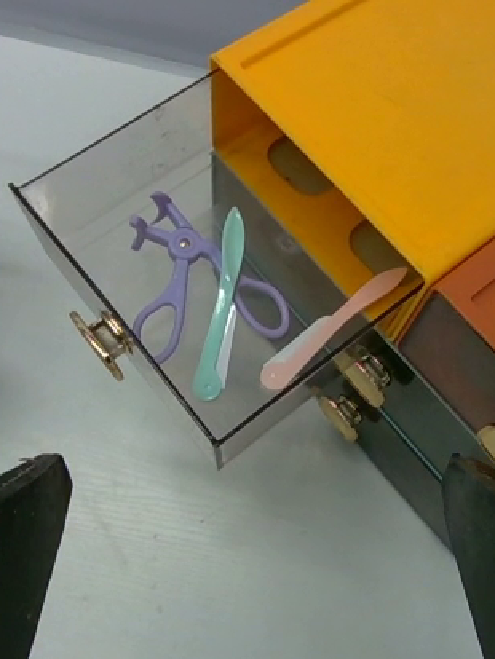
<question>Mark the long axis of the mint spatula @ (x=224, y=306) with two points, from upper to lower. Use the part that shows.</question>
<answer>(x=240, y=209) and (x=208, y=401)</answer>
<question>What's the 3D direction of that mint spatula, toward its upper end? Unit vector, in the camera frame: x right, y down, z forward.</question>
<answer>[0.15, -0.97, 0.19]</answer>
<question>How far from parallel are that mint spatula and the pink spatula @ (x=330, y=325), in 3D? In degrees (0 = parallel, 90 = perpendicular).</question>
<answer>42 degrees</answer>
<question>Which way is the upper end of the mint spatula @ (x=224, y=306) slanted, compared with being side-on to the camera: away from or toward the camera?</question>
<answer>Away from the camera</answer>
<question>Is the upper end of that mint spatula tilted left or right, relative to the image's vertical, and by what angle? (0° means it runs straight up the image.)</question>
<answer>9 degrees right</answer>
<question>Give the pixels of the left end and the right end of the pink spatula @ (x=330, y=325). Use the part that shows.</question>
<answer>(x=261, y=383) and (x=403, y=265)</answer>
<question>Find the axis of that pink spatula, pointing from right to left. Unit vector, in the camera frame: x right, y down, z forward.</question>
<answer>[-0.75, 0.60, -0.29]</answer>
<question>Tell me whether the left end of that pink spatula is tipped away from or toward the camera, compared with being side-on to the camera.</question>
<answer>Toward the camera</answer>
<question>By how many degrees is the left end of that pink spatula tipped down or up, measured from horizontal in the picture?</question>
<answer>40 degrees down</answer>
